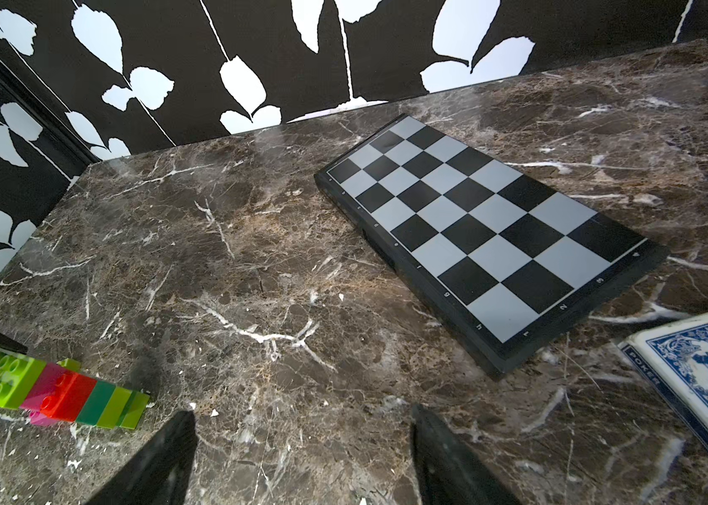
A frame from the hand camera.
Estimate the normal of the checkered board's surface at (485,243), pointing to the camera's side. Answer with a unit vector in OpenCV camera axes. x=-0.18, y=-0.57, z=-0.80
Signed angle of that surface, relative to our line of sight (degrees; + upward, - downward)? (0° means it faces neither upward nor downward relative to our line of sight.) 37
